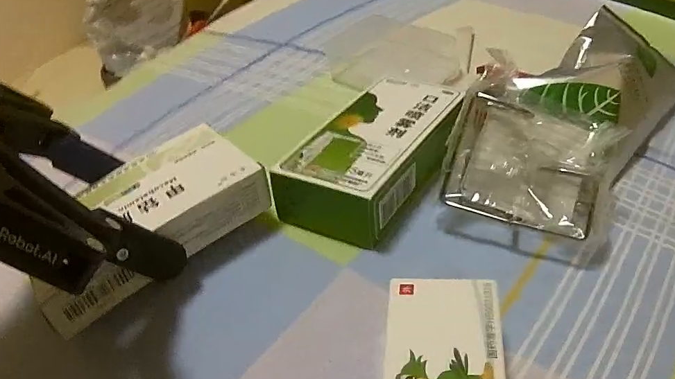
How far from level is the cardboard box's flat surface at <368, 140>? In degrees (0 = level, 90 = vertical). 1 degree
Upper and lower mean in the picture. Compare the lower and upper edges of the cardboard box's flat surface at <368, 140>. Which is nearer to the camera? Lower
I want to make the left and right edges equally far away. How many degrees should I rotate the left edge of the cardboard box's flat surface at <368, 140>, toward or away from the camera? Turn it 7 degrees toward the camera
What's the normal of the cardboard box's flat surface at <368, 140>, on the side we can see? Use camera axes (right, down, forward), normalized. x=-0.11, y=-0.79, z=-0.61
